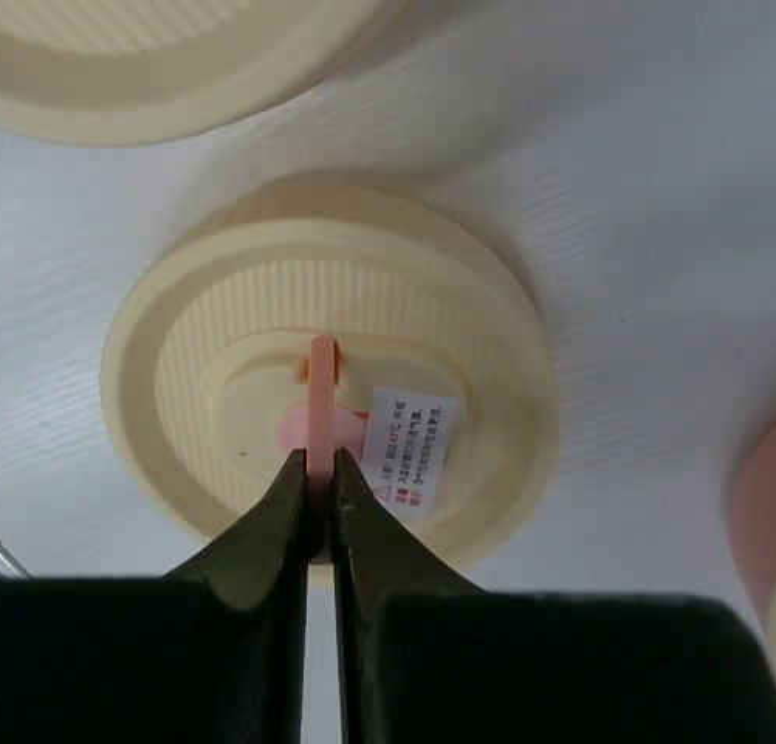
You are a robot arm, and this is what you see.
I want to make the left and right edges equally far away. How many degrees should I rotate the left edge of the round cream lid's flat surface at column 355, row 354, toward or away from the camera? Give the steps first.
Normal (right, down, forward): x=0.01, y=0.53, z=-0.85
Result: turn it 3 deg toward the camera
